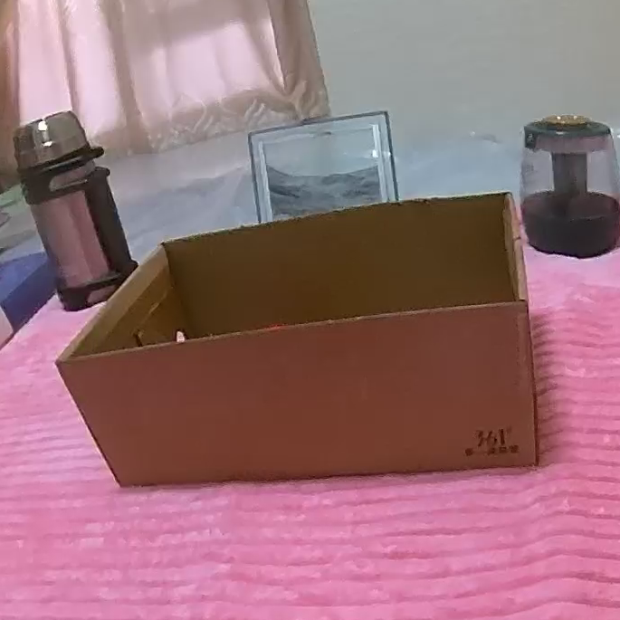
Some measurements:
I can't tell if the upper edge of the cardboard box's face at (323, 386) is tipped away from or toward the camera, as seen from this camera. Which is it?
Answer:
toward
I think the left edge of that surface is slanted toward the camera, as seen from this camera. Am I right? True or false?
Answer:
false
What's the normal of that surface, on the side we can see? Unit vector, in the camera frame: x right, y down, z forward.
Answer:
[-0.20, 0.48, -0.86]
